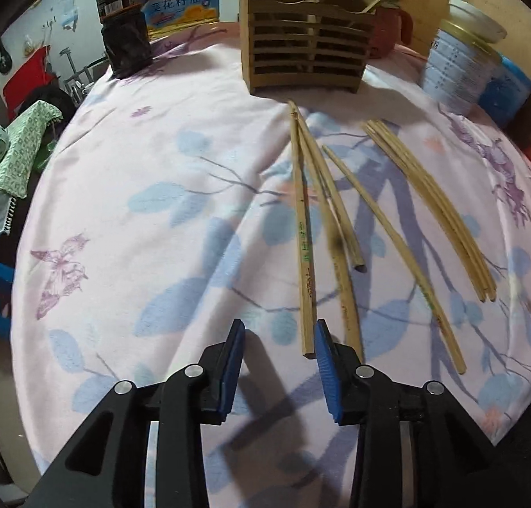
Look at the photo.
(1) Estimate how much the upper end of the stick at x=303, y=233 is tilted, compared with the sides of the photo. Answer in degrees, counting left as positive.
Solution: 4
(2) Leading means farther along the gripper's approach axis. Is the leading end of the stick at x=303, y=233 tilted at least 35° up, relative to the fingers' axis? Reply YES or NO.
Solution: YES
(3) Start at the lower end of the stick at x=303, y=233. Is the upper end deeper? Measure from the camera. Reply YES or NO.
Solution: YES
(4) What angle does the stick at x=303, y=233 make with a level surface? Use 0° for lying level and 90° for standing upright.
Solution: 0°.
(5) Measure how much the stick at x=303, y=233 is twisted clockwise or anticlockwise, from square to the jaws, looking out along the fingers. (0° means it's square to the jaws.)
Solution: 2° anticlockwise.
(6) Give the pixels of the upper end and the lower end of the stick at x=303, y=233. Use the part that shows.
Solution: x=291, y=109 and x=309, y=358
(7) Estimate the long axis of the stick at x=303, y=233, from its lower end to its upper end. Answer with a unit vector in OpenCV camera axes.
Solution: [0.00, -0.91, 0.42]
